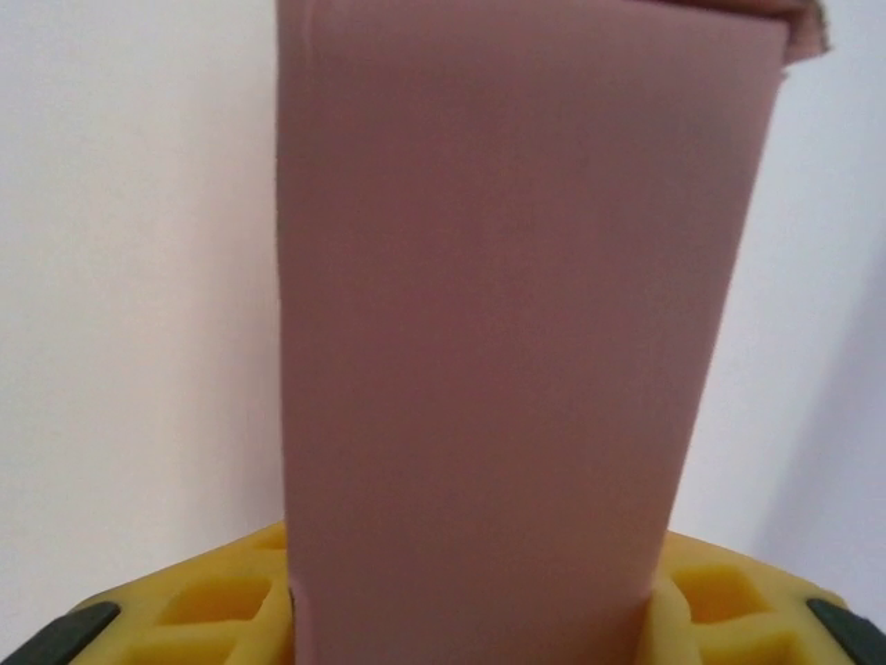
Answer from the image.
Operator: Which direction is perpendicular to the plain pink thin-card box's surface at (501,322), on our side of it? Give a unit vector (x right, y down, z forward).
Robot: x=0.08, y=0.34, z=-0.94
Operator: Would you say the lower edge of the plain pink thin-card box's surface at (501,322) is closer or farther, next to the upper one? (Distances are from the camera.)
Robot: Farther.
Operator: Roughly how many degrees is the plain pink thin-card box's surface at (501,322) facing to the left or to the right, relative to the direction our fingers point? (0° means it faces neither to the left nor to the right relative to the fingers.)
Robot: To the right by 5 deg.
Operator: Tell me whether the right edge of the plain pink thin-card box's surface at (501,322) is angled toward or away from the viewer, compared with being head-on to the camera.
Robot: Away from the viewer.
